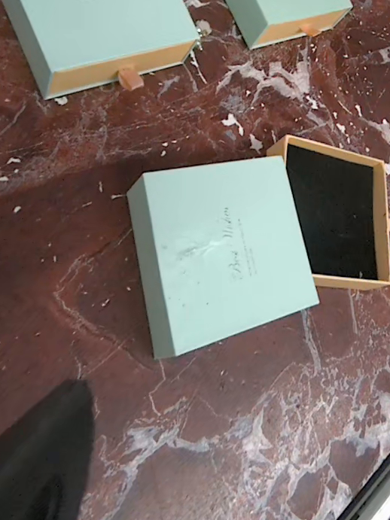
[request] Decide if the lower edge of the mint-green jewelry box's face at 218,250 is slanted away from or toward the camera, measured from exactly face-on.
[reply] Toward.
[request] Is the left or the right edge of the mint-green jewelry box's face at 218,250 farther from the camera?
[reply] Right.
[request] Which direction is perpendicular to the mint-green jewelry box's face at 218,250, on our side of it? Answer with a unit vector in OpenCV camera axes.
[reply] [0.33, -0.17, -0.93]
